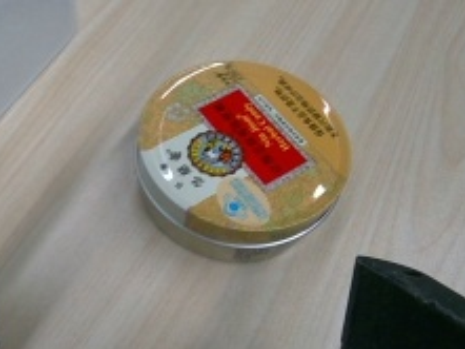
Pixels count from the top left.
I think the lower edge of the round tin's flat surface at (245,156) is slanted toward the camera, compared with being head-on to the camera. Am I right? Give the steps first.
Normal (right, down, forward): (0.20, -0.56, -0.81)
Result: yes

